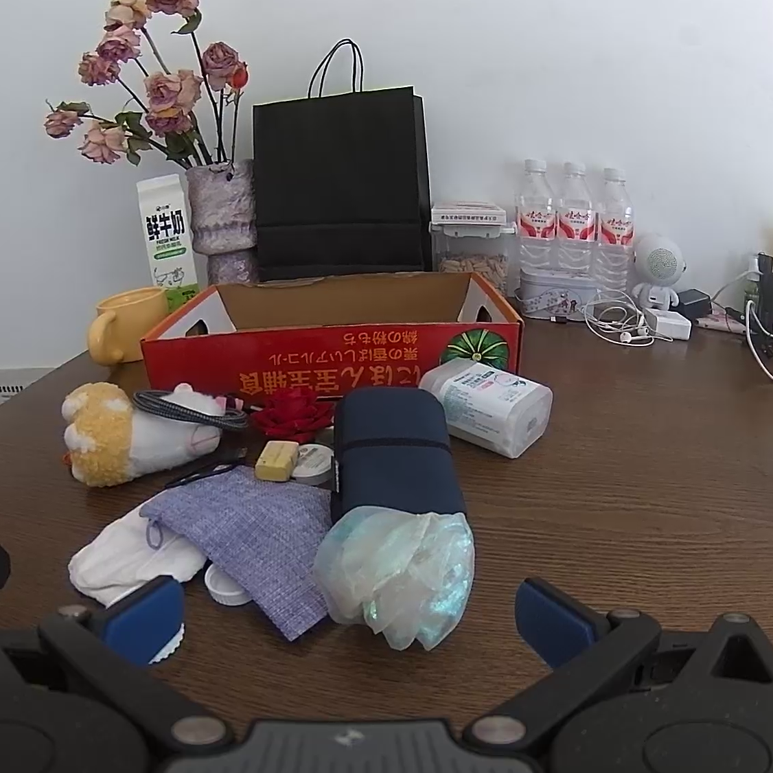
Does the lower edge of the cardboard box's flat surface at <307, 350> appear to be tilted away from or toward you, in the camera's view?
Away from me
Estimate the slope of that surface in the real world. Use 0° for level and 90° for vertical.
88 deg
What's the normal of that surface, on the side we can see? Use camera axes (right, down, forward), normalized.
[0.02, 0.42, -0.91]
